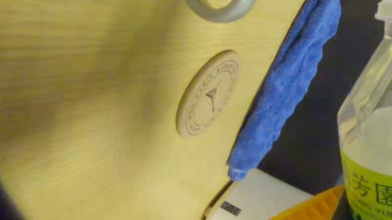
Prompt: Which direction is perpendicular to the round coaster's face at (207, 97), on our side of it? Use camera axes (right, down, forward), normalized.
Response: x=0.77, y=0.48, z=-0.42

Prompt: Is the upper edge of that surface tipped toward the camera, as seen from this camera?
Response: Yep.

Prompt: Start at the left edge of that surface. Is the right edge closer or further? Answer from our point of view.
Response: Further.

